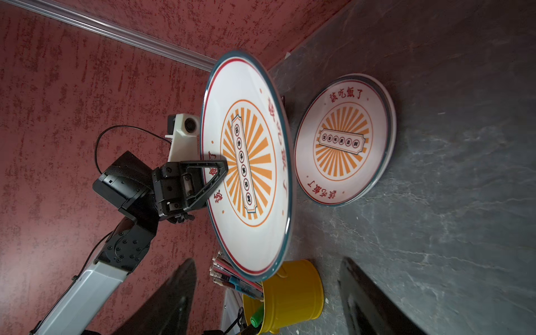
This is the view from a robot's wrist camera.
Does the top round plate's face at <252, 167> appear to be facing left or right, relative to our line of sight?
left

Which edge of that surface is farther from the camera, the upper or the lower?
the lower edge

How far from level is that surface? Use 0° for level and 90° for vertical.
15 degrees

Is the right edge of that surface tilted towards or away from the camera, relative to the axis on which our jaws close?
towards the camera

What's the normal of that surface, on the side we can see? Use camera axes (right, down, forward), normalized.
(-0.81, 0.11, -0.57)

